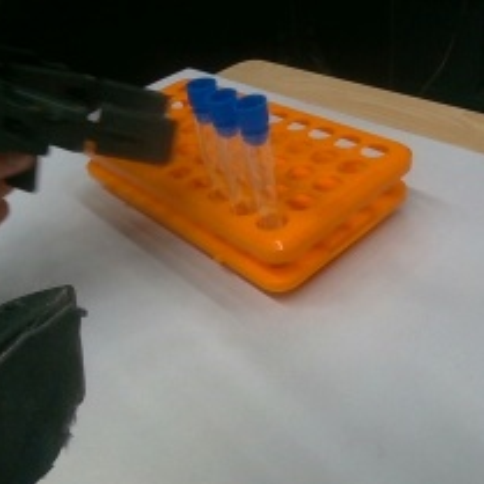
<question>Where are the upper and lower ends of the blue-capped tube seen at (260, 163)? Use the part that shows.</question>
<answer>(247, 95) and (271, 228)</answer>
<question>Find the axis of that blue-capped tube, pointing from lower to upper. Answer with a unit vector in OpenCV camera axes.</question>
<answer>(-0.18, -0.74, -0.65)</answer>
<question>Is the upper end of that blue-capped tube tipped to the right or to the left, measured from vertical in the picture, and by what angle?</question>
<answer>To the left by 10°</answer>
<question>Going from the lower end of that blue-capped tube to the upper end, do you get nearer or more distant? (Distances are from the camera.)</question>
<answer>Nearer</answer>
